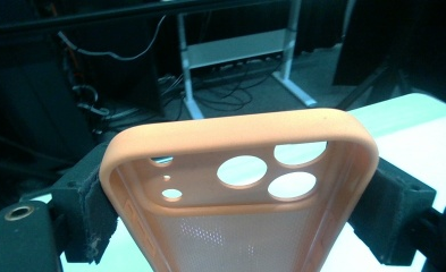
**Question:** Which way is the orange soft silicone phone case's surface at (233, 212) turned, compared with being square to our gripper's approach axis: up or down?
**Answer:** Down.

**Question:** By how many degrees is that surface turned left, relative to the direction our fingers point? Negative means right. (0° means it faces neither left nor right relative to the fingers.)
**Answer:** 1

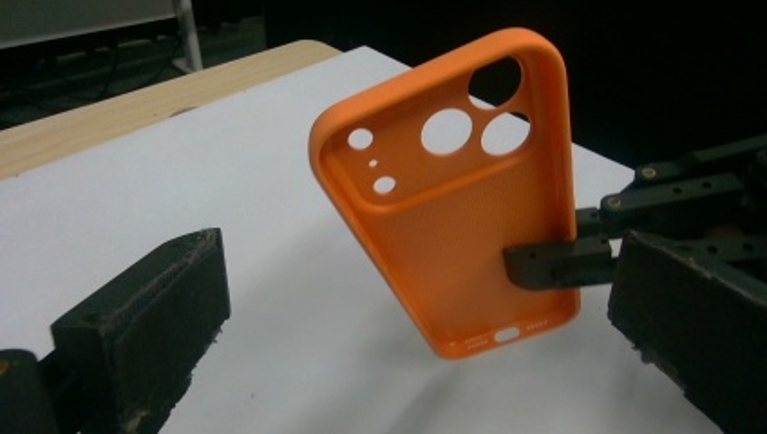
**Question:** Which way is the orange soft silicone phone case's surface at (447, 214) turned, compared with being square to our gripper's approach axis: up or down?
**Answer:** Down.

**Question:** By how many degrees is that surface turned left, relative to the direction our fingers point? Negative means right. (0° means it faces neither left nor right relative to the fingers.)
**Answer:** -8

